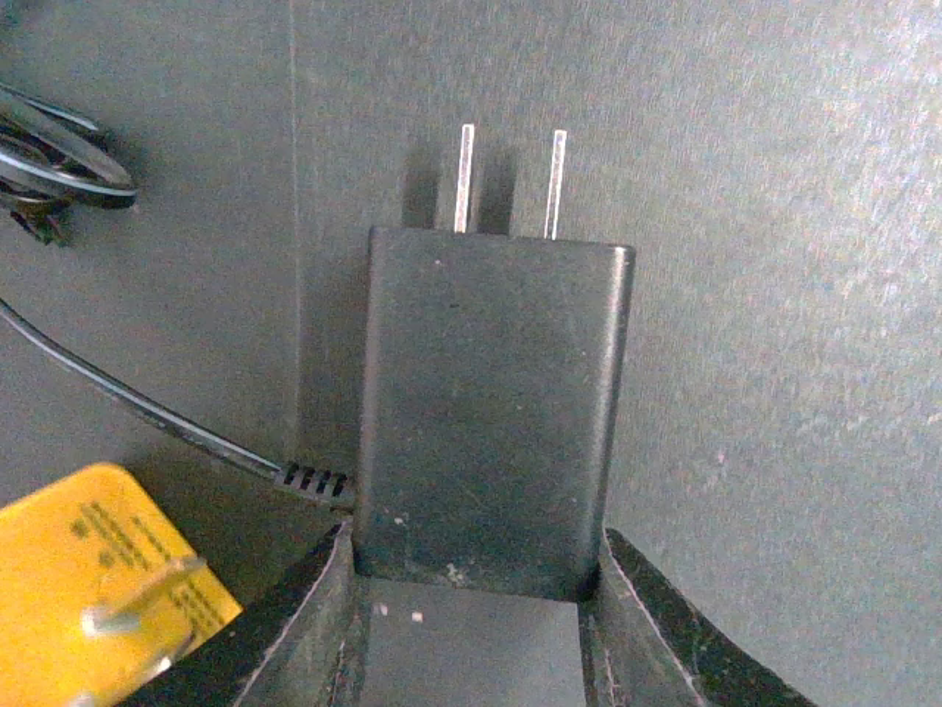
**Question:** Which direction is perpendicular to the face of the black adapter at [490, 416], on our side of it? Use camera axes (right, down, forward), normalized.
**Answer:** (-0.07, 0.12, -0.99)

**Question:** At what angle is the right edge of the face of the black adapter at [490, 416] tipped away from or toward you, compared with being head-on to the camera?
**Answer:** toward by 2°

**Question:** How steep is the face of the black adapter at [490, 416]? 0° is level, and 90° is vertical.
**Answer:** 3°

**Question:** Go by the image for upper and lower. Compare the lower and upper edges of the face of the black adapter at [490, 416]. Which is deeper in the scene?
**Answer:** lower

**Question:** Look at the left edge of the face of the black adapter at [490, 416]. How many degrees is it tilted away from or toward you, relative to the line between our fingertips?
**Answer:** away by 3°

